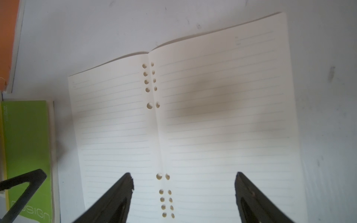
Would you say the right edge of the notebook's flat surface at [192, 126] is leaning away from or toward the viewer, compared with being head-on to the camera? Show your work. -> Normal (right, down, forward): x=-0.26, y=0.05, z=-0.97
Result: toward
